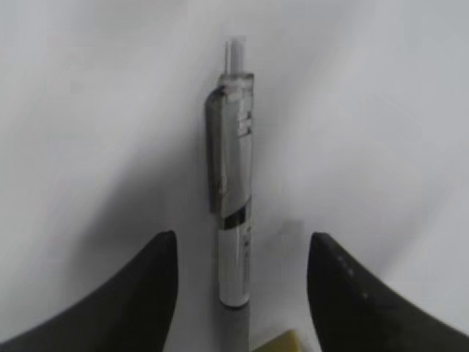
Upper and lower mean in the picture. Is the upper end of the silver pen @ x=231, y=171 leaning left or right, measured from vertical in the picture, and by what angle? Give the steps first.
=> Ends: upper x=230, y=38; lower x=233, y=307
Result: 1° left
